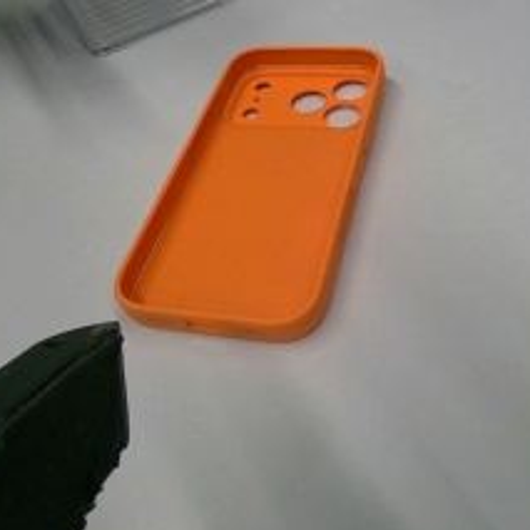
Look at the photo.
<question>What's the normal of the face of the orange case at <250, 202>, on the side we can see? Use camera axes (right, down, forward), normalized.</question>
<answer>(-0.22, -0.62, -0.75)</answer>
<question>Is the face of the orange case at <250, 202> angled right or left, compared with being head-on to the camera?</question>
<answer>left</answer>
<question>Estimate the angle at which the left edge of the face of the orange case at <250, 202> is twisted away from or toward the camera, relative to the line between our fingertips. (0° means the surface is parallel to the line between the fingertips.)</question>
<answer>away by 8 degrees</answer>
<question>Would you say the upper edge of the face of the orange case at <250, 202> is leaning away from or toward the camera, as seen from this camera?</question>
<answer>away</answer>
